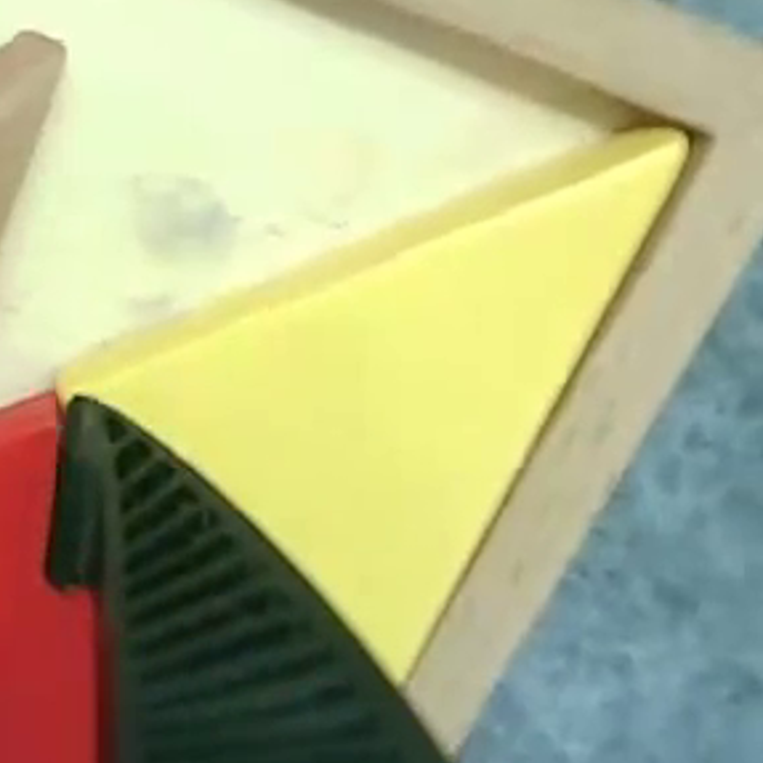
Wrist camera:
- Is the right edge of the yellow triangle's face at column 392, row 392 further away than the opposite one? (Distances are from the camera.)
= yes
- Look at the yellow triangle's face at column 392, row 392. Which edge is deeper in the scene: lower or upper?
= lower
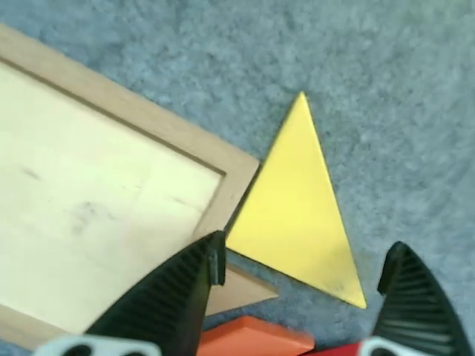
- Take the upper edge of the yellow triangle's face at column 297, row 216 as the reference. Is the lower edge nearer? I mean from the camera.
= no
